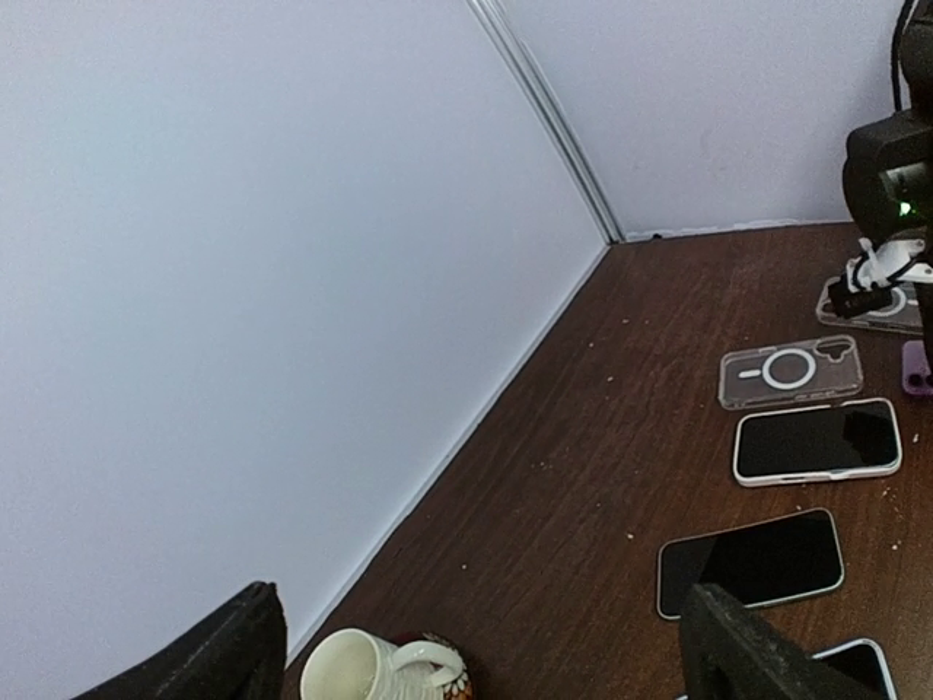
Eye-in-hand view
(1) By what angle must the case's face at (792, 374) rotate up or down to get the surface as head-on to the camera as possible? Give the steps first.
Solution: Normal (right, down, forward): x=-0.53, y=-0.73, z=-0.43
Result: Turn it 45° down
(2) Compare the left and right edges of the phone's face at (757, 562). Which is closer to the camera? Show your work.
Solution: Normal (right, down, forward): x=-0.54, y=-0.73, z=-0.43
Result: The right edge
